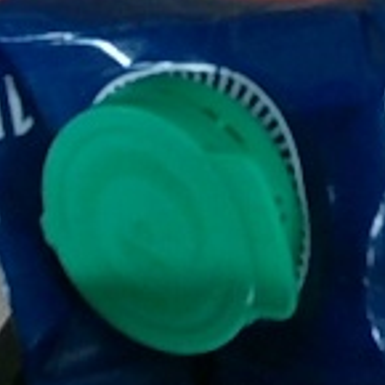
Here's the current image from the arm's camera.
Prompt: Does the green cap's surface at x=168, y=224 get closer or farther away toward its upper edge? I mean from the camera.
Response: closer

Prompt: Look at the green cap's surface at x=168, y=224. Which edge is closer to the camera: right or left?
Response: the right edge

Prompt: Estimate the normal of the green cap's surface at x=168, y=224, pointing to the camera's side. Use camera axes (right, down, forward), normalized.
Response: x=-0.35, y=0.54, z=-0.76

